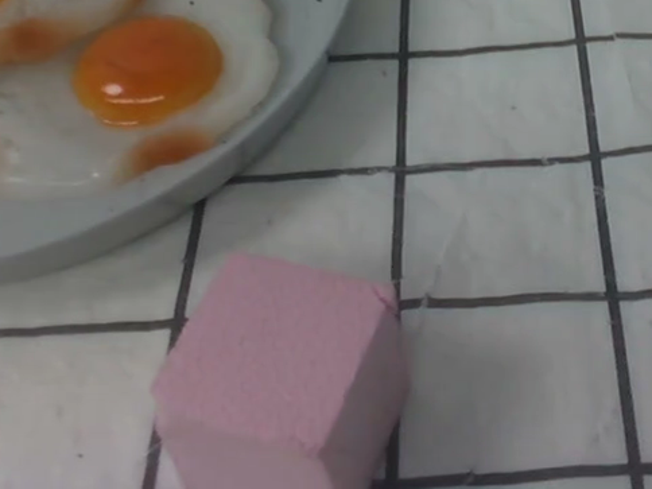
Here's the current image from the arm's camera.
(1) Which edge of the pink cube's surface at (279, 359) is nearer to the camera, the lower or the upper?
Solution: the lower edge
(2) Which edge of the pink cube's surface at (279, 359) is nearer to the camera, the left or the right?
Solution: the right edge
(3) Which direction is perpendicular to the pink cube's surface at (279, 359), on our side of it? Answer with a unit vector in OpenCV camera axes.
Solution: x=-0.15, y=-0.55, z=-0.82
